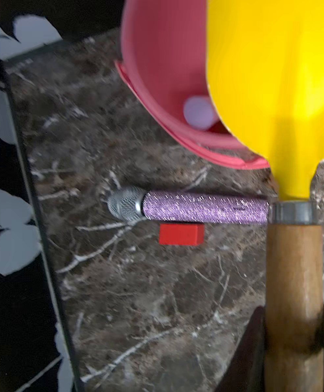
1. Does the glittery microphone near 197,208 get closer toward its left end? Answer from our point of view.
No
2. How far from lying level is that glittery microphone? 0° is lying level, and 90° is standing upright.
3 degrees
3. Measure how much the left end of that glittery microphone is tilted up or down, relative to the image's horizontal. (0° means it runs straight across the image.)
Up by 4 degrees
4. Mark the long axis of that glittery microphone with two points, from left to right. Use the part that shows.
107,202 and 268,212
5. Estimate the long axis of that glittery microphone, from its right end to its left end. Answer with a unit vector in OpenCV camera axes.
x=-0.88, y=-0.07, z=0.46
